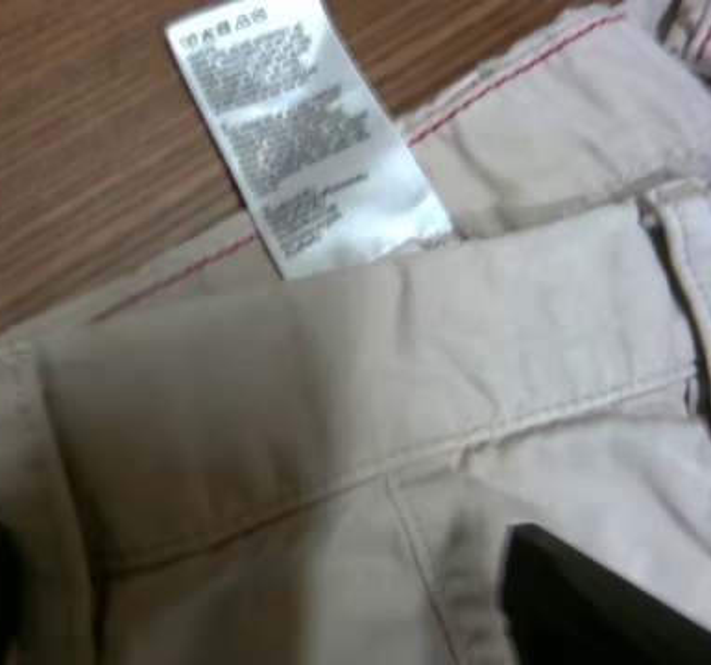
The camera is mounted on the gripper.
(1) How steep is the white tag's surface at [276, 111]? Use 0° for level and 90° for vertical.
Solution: 1°
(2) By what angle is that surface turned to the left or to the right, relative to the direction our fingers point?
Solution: right by 4°
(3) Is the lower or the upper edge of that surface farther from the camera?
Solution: upper
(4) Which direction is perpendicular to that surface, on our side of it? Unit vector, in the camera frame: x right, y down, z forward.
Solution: (0.20, -0.17, -0.97)
